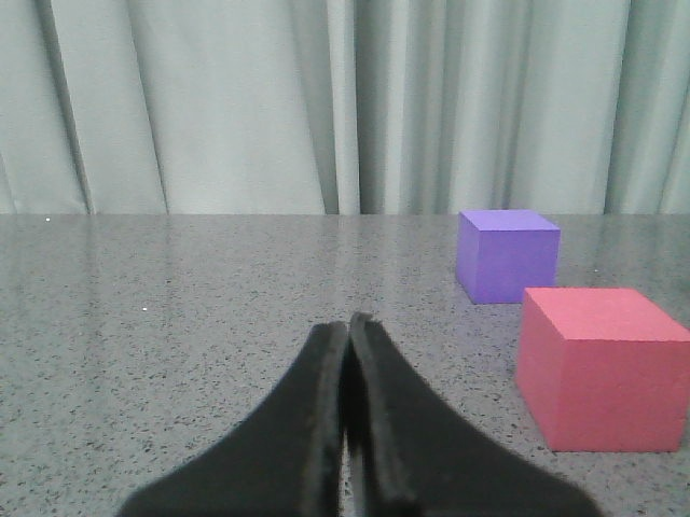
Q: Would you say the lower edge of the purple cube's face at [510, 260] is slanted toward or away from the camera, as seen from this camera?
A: away from the camera
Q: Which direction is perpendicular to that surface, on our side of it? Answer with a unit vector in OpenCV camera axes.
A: (0.02, 0.35, -0.94)
